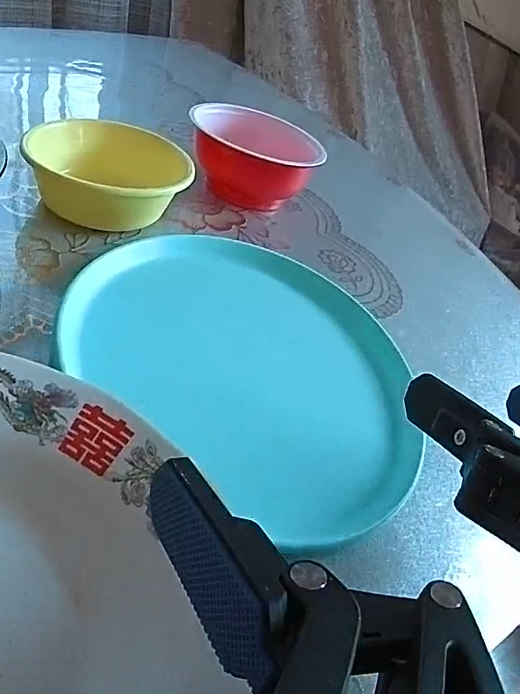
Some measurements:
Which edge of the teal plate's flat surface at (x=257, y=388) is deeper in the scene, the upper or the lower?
upper

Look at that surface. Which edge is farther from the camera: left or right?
right

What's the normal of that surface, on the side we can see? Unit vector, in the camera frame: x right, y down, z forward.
x=0.37, y=-0.70, z=-0.61

